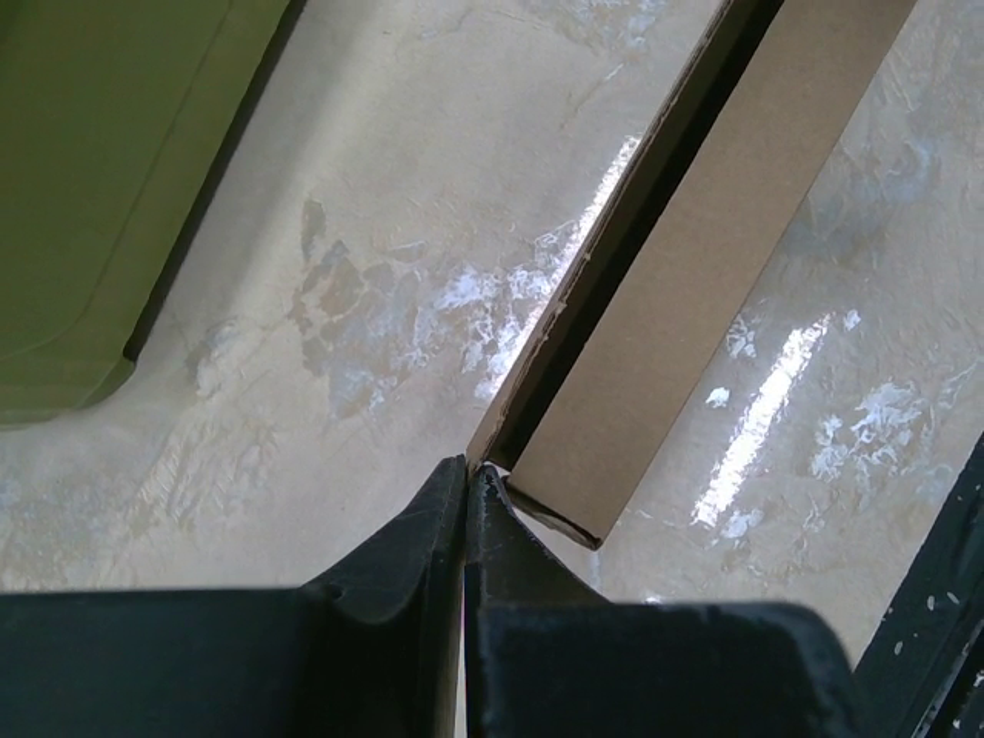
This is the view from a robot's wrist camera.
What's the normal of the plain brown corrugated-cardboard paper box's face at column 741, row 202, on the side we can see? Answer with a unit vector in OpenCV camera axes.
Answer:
(-0.13, -0.04, -0.99)
